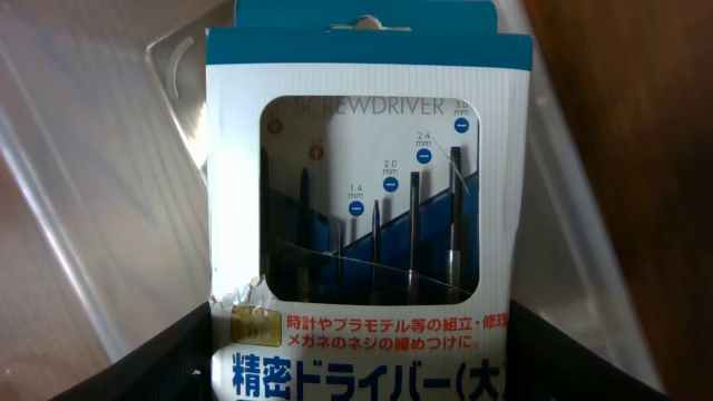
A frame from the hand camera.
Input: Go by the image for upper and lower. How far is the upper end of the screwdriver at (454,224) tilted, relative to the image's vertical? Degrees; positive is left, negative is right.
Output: -1
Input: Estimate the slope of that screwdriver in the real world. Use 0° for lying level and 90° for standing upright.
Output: 14°
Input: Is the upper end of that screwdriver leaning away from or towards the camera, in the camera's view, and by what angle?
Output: Away by 2°
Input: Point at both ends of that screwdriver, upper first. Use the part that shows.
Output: (456,147) and (453,302)
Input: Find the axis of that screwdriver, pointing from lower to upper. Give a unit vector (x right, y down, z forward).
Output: (0.04, -1.00, 0.08)
